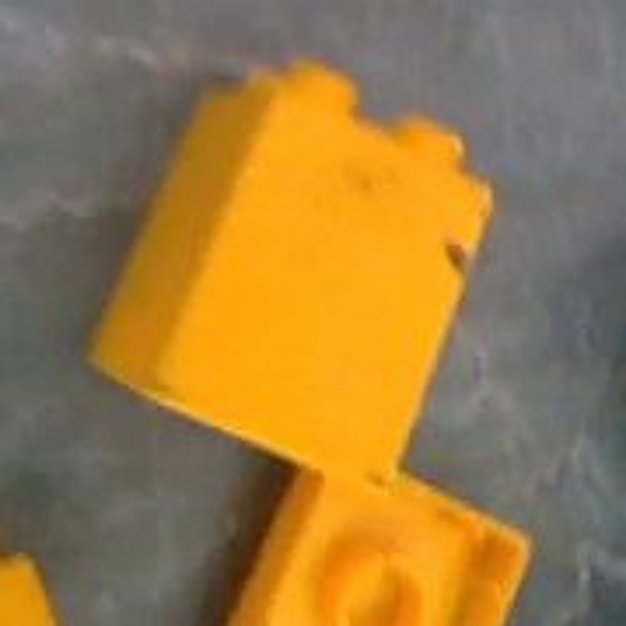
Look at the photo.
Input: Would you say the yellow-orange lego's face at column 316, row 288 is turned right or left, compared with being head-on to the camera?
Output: Right
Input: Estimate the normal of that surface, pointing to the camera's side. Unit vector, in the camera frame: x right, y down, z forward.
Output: (0.36, 0.09, -0.93)
